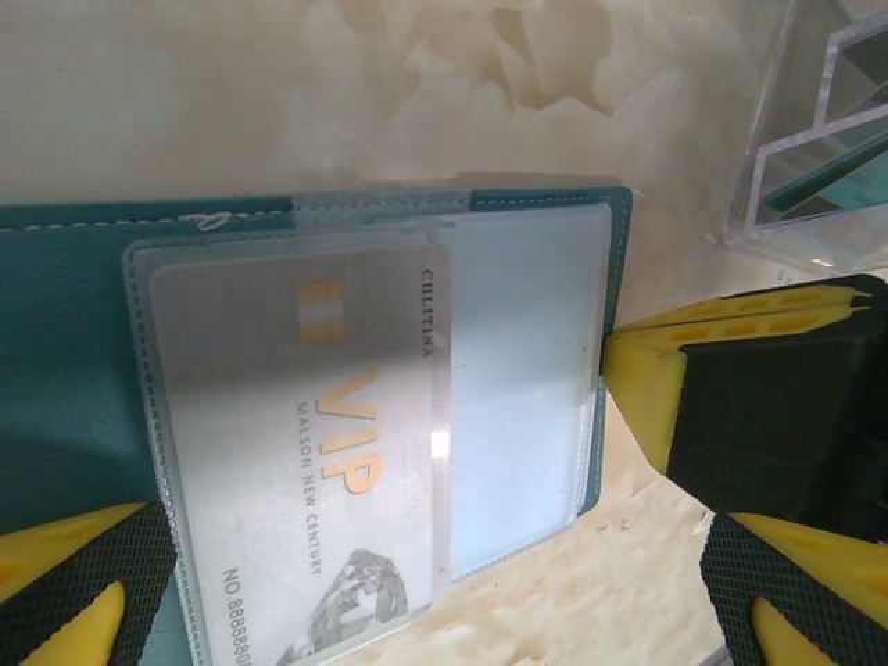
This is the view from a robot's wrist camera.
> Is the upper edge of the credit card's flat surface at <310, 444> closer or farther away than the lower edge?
closer
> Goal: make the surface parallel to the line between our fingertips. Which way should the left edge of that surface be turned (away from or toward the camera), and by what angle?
turn it away from the camera by 34°
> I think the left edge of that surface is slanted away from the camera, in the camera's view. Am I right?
no
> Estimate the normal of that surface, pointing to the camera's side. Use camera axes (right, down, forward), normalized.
[0.57, 0.24, -0.79]
